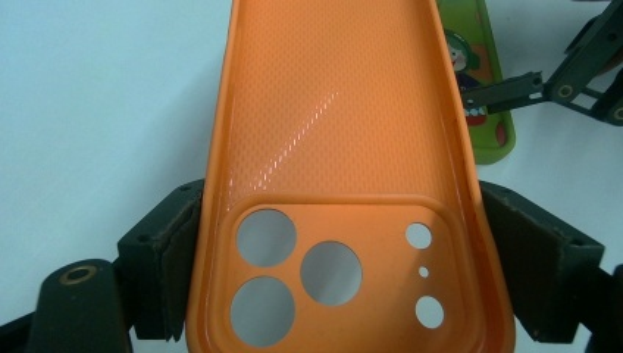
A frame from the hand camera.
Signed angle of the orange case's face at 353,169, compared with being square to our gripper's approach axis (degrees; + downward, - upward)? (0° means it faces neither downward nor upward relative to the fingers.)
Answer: -38
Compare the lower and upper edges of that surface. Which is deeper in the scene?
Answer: Upper.
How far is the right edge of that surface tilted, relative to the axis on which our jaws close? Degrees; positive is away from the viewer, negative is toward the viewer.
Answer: 3
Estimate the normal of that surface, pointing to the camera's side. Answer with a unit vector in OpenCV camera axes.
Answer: x=0.06, y=-0.36, z=-0.93
